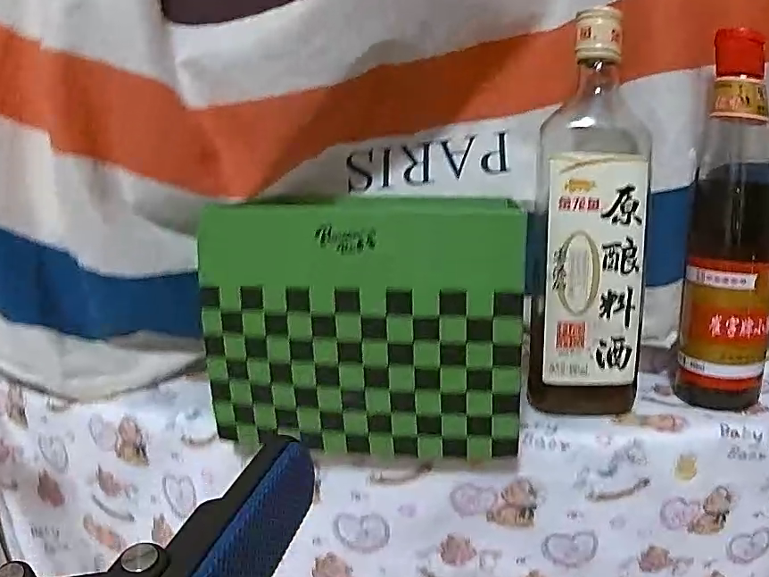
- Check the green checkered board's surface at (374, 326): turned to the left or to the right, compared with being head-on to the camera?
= to the left
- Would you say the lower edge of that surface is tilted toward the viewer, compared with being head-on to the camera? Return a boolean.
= false
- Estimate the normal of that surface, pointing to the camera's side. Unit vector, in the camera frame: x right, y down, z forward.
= x=-0.17, y=0.21, z=-0.96
